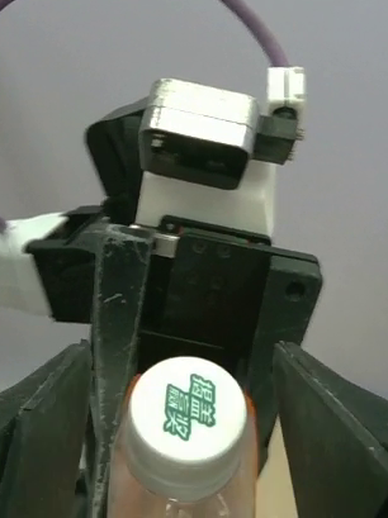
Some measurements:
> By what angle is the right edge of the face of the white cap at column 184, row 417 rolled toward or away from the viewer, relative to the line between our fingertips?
away by 3°
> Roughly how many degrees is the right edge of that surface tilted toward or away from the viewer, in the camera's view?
away by 3°
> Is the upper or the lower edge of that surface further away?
upper
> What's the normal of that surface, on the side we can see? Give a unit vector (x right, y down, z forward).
x=0.06, y=-0.75, z=-0.66
